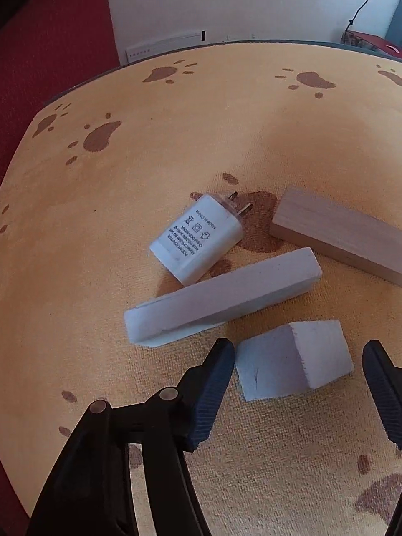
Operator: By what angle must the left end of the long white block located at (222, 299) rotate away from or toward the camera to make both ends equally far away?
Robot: Turn it 2 degrees toward the camera.
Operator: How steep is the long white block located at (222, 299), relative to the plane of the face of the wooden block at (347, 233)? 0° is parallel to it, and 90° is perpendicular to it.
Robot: 0 degrees.
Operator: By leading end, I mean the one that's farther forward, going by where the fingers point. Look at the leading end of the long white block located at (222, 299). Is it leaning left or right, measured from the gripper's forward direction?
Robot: Right.
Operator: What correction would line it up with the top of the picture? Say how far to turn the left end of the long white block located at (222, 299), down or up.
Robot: Turn it 20 degrees up.
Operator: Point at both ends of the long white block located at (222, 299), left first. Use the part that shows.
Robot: (127, 335) and (319, 263)
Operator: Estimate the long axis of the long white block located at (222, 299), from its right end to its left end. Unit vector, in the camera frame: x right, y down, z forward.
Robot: x=-0.94, y=0.33, z=0.06
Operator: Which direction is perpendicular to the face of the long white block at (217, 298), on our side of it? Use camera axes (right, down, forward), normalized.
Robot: x=-0.16, y=-0.27, z=-0.95
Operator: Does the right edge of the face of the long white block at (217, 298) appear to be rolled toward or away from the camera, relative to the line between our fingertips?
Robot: Away.
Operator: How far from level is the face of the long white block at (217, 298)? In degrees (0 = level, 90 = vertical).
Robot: 5 degrees.
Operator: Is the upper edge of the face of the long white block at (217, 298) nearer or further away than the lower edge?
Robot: Further away.
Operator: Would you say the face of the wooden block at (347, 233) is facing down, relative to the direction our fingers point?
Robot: No.
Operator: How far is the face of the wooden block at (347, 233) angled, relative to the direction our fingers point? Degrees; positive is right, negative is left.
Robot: 11
